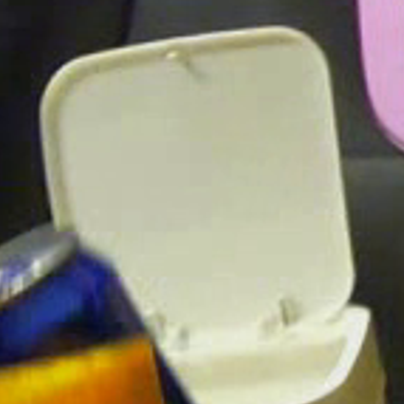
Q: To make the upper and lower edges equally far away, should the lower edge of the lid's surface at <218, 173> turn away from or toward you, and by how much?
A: turn it toward me by 4 deg
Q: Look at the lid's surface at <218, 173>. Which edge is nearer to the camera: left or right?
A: the right edge
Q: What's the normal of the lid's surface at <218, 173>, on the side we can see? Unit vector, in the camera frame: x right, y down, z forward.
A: (-0.26, 0.10, -0.96)
